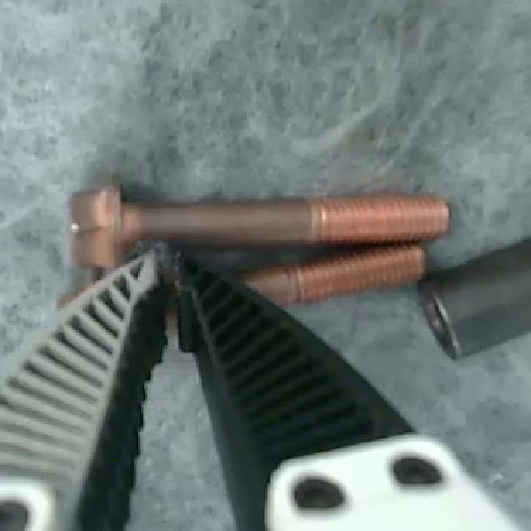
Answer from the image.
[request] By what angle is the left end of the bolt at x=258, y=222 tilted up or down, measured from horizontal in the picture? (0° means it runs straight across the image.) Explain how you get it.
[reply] Ends: left x=70, y=228; right x=449, y=217
Result: down by 2°
